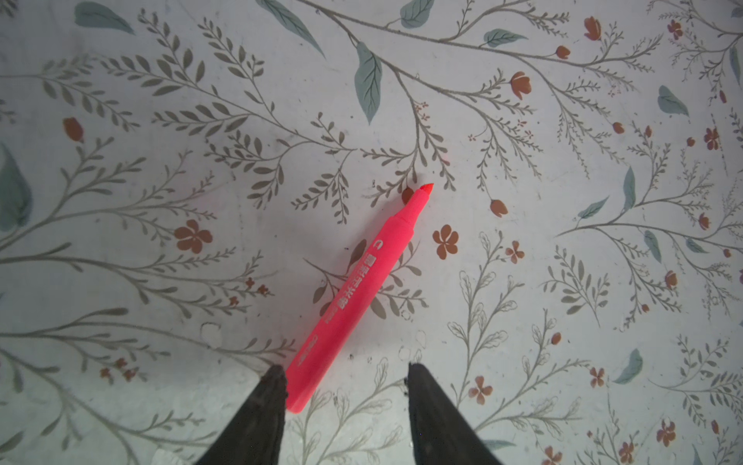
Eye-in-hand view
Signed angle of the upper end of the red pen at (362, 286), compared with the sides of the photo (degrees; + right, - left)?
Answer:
34
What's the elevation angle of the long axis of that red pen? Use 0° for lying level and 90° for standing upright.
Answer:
1°
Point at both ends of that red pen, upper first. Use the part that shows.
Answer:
(430, 183) and (282, 404)
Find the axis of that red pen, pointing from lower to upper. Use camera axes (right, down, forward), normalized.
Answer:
x=0.58, y=-0.78, z=0.23
